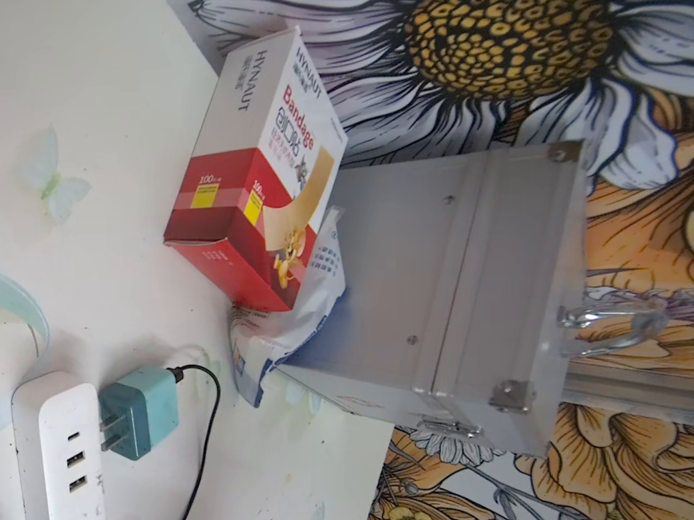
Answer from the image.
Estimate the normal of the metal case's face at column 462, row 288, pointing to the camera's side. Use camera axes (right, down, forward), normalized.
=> x=-0.24, y=-0.38, z=-0.89
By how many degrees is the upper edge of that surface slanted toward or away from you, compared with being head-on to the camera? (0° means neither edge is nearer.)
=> 19 degrees away from me.
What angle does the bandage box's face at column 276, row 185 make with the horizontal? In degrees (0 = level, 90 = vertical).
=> 0 degrees.
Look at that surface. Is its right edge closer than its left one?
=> No.
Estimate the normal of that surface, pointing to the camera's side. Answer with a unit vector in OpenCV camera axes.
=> x=0.94, y=0.07, z=-0.34
